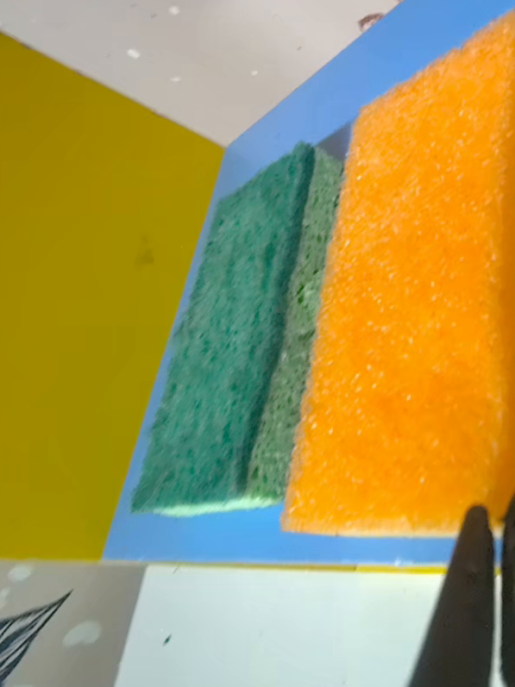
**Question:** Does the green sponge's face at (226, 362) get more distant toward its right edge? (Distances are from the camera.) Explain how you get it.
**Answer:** Normal (right, down, forward): (-0.86, -0.28, -0.43)
Result: No

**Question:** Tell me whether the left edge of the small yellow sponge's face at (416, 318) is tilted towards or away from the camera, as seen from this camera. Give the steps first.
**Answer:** Normal (right, down, forward): (-0.86, -0.26, -0.43)
Result: Away from the camera

